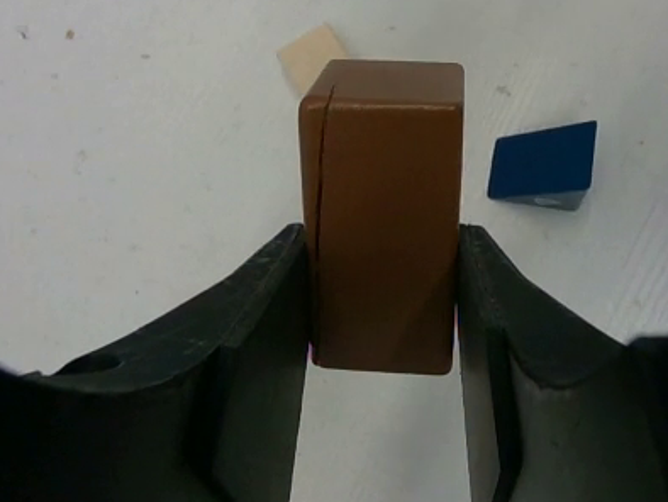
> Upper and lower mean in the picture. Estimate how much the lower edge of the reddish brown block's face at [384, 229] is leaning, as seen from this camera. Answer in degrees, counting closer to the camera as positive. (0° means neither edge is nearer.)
-26
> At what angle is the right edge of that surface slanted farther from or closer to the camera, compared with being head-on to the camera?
4° closer
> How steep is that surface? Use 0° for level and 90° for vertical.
39°
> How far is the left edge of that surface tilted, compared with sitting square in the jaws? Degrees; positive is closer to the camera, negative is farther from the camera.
-2
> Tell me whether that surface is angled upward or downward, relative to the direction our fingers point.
Up
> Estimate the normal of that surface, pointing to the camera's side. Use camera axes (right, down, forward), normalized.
(-0.13, 0.46, -0.88)
